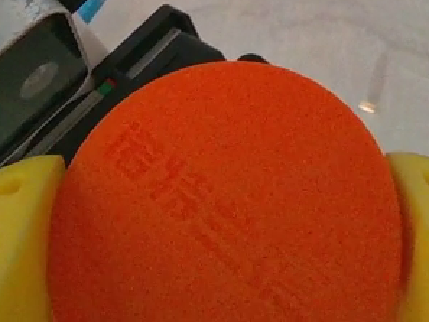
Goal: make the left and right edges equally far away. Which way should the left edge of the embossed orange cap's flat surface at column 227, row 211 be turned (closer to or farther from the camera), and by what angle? 0 degrees.
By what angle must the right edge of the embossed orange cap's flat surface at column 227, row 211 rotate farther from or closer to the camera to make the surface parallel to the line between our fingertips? Turn it 1 degree farther from the camera.
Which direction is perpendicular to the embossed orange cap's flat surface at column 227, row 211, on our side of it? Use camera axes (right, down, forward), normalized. x=-0.02, y=-0.22, z=-0.98
